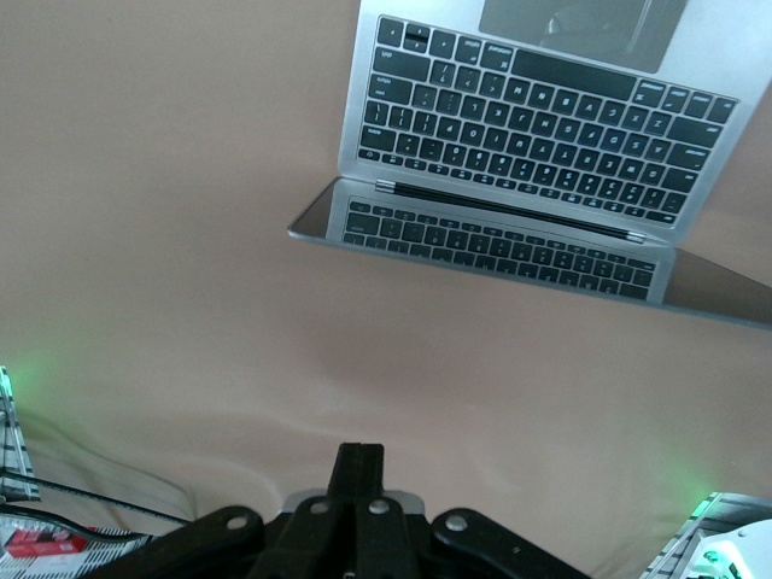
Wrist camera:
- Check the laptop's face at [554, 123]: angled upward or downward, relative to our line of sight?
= Down.
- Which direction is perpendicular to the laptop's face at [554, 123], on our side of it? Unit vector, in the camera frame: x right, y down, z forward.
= x=-0.03, y=0.48, z=-0.88
